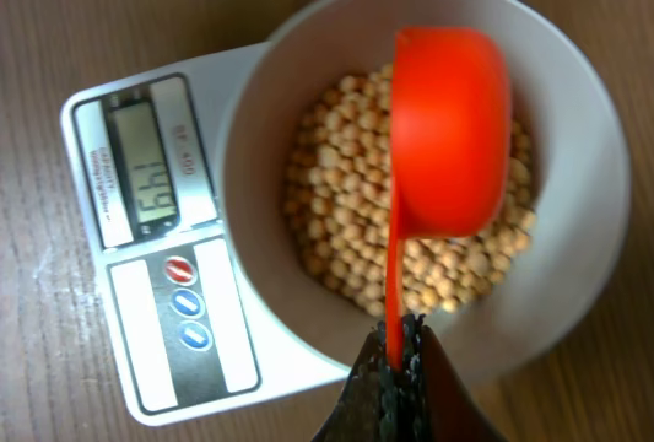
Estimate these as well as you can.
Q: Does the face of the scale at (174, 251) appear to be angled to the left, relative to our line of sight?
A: Yes.
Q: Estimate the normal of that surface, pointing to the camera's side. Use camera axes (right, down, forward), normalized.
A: x=-0.19, y=-0.02, z=-0.98
